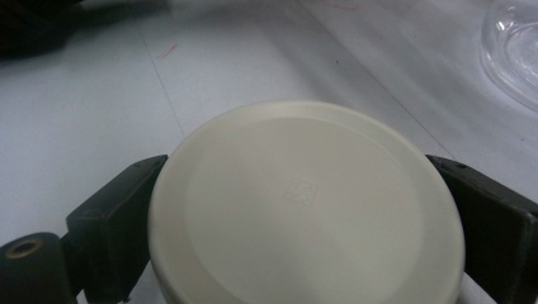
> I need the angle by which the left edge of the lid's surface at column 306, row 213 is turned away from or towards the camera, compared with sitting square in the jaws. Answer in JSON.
{"direction": "none", "degrees": 0}
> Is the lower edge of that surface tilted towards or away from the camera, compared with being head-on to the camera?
Towards
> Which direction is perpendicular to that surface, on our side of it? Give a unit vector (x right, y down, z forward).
(0.02, -0.58, -0.82)
